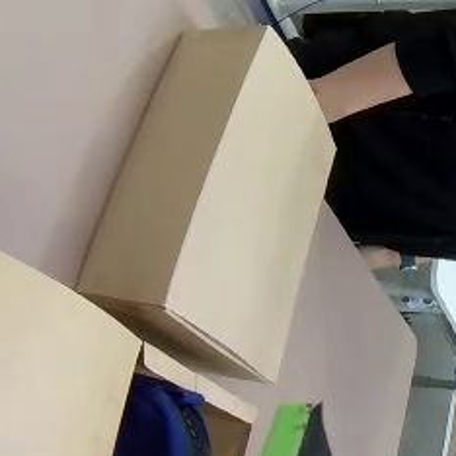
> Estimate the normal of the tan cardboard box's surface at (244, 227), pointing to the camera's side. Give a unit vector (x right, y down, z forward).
(0.83, 0.06, -0.55)
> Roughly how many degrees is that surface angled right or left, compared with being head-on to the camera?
58 degrees right.
